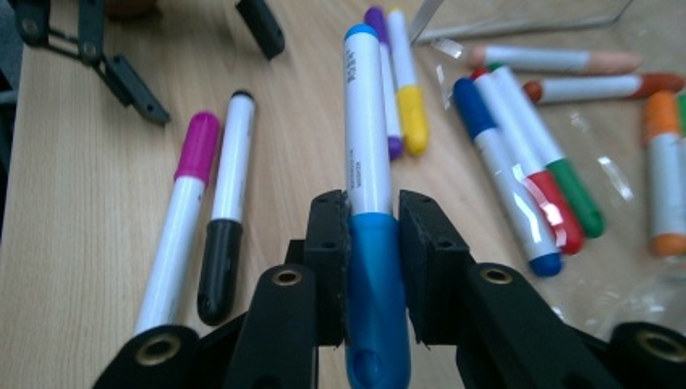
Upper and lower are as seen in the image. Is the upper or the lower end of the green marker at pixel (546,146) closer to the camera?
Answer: lower
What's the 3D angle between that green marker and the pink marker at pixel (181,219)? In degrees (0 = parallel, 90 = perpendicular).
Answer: 15°
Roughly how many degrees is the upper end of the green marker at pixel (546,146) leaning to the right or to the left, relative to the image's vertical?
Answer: 32° left
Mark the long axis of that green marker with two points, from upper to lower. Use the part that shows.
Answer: (494,64) and (601,234)
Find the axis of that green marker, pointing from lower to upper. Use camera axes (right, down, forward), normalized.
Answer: (-0.25, -0.86, 0.44)
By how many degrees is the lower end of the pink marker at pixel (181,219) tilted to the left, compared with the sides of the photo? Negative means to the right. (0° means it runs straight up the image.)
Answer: 13
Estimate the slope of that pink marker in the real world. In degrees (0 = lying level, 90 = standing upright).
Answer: 2°
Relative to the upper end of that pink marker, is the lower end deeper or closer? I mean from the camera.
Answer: closer
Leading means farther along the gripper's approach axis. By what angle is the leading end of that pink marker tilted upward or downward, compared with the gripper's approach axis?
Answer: 45° up
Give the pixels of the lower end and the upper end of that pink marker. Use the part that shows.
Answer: (153,335) and (207,112)
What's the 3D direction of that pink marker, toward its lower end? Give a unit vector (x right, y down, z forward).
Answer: (-0.01, 0.88, -0.47)
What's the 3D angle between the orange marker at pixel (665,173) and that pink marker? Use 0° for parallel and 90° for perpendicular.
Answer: 22°
